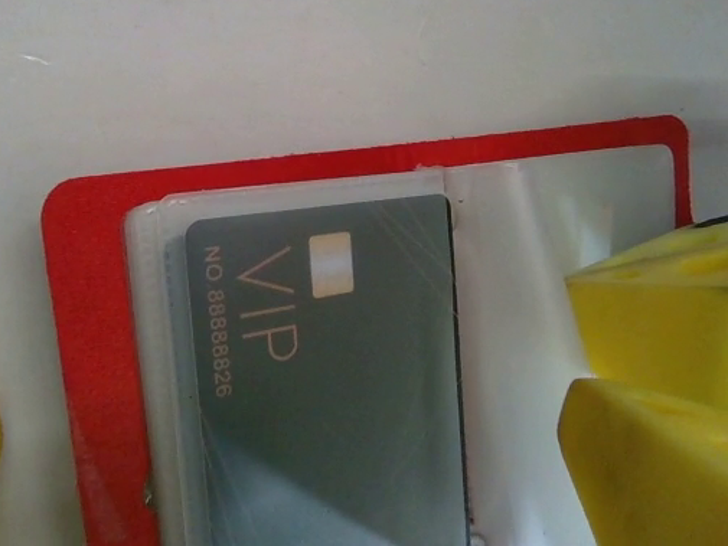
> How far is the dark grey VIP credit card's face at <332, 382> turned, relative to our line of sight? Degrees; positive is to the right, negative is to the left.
28
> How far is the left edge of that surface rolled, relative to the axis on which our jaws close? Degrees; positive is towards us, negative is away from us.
22
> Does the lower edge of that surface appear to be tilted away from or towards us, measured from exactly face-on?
Away
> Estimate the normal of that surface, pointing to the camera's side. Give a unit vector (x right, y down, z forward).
x=0.50, y=0.13, z=-0.85
